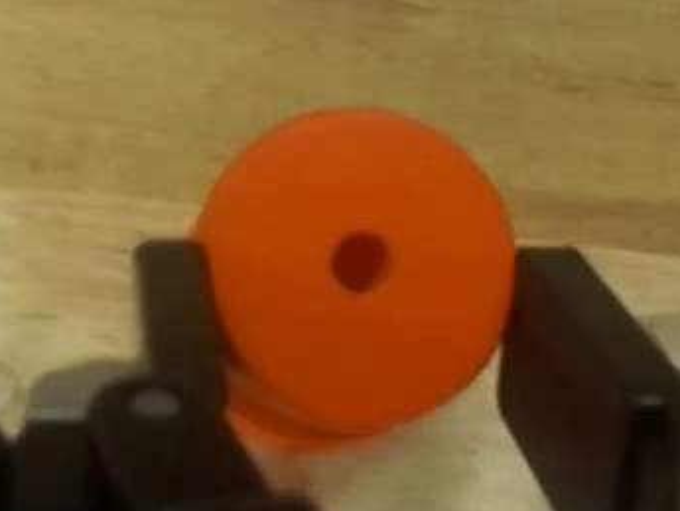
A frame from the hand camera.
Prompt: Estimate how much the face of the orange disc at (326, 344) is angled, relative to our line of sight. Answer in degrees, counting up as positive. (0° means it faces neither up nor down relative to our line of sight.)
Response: 2

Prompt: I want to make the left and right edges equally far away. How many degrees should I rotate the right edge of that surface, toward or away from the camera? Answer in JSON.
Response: {"turn": "toward", "degrees": 5}

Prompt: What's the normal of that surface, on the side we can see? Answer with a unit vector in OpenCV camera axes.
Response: (0.10, -0.09, -0.99)

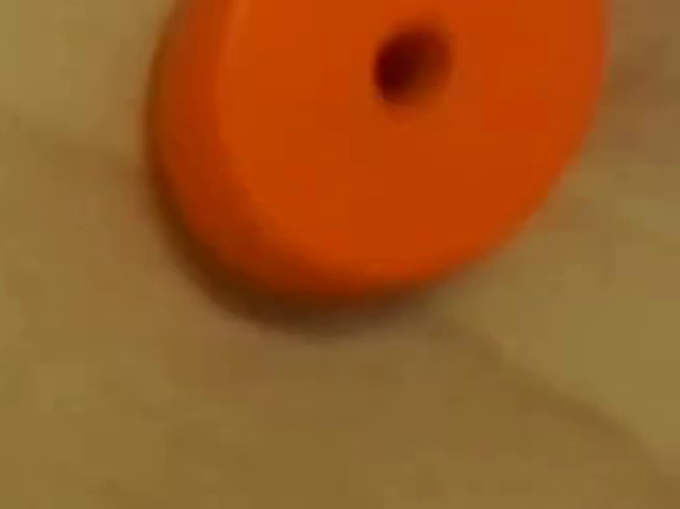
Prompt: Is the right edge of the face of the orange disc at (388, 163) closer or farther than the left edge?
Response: farther

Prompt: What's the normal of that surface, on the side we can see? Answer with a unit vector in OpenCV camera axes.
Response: (0.55, -0.04, -0.83)

